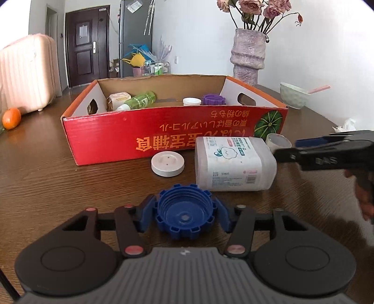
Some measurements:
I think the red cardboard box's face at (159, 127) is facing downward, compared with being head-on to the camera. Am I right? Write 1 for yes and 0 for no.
1

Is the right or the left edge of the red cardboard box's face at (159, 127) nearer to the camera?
Left.

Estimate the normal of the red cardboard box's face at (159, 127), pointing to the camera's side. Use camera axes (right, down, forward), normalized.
[0.28, 0.60, -0.75]

